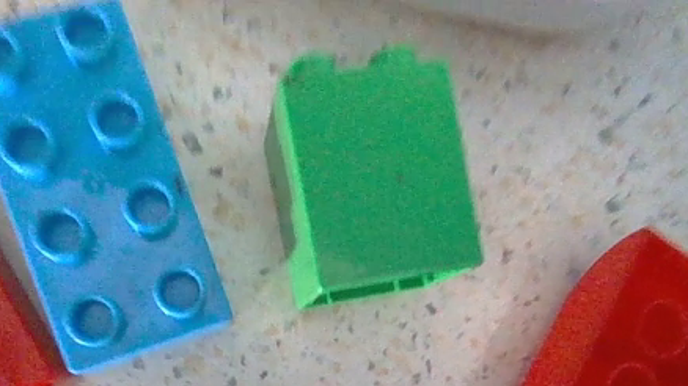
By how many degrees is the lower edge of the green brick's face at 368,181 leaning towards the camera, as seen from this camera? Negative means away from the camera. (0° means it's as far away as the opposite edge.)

19

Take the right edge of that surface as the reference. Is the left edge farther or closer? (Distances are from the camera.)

closer

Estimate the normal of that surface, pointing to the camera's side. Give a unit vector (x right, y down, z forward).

x=0.22, y=-0.29, z=-0.93

